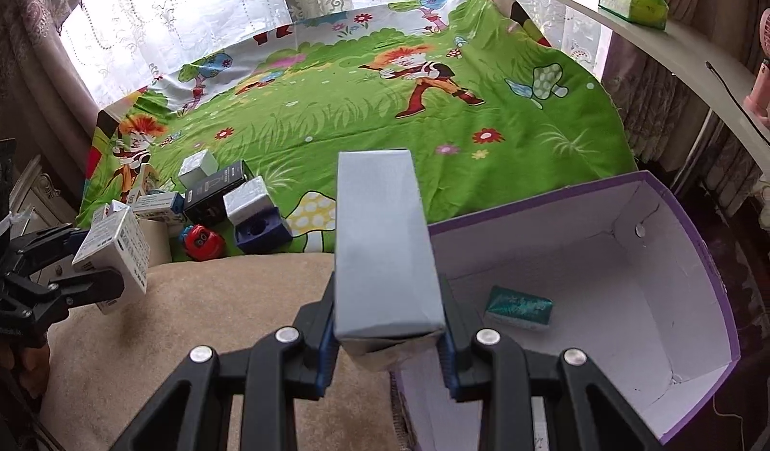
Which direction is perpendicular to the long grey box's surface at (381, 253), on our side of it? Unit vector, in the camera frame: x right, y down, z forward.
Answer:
x=-0.02, y=-0.58, z=-0.81
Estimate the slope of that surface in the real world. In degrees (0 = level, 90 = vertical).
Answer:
9°
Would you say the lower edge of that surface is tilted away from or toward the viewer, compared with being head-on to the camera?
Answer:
Toward
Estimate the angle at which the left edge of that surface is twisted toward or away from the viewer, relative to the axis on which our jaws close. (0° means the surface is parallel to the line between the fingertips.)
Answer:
1° away
